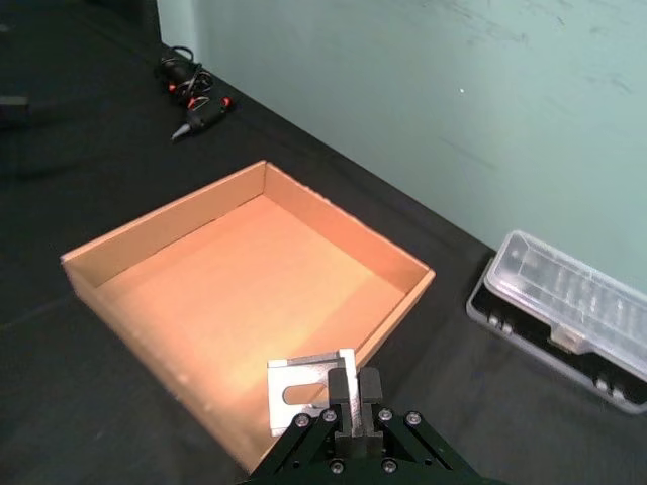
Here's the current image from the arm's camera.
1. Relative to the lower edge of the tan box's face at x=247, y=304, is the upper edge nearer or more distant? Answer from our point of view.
more distant
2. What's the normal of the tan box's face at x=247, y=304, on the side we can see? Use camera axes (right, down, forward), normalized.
[0.20, -0.70, -0.69]
